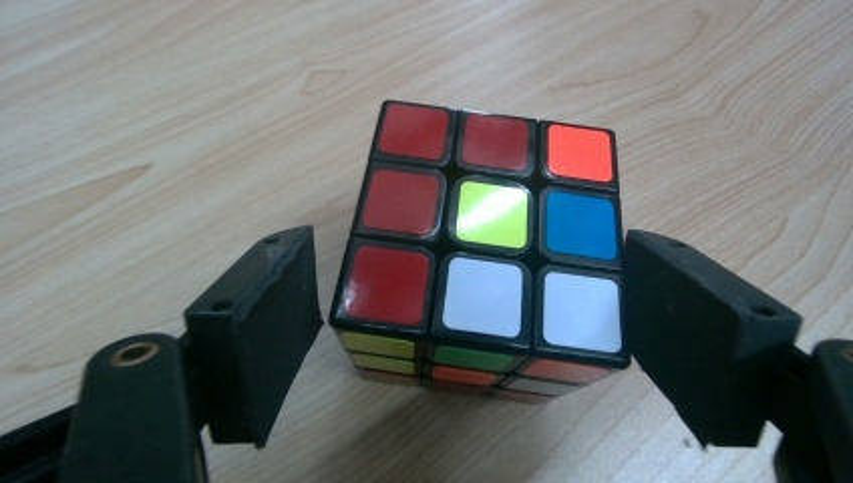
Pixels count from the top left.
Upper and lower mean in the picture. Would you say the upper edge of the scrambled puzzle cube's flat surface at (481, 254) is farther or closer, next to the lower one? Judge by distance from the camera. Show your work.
Normal (right, down, forward): [0.05, -0.39, -0.92]
Result: Farther.
